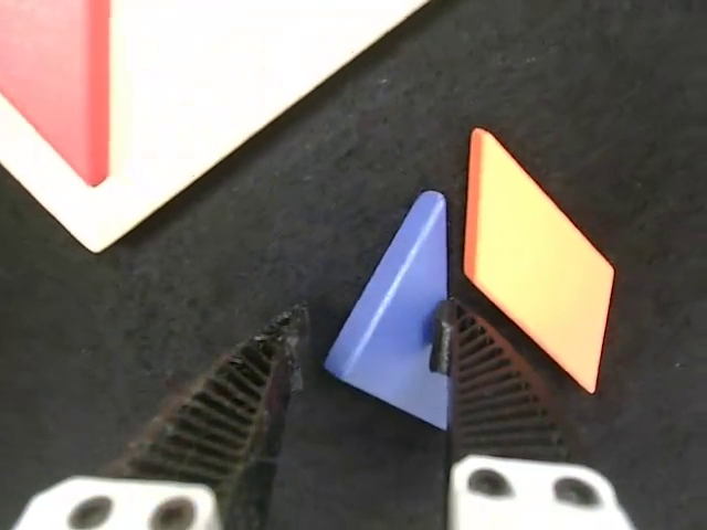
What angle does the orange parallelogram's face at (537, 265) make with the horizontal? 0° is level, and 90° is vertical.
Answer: 12°
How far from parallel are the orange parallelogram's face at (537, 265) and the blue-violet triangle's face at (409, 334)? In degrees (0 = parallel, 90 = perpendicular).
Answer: 10°
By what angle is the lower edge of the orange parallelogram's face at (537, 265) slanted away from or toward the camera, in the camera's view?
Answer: away by 19°
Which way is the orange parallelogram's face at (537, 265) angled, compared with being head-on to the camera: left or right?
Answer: right
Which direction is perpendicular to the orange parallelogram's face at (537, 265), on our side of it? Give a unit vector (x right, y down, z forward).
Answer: (0.26, 0.26, -0.93)
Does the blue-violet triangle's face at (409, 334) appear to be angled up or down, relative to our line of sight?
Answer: down
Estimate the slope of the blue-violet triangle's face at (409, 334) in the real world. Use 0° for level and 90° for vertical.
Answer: 18°
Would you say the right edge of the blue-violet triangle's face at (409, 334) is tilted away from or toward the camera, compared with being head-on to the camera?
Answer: away
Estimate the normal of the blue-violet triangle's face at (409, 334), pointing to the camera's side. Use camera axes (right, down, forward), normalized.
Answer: (0.40, 0.34, -0.85)
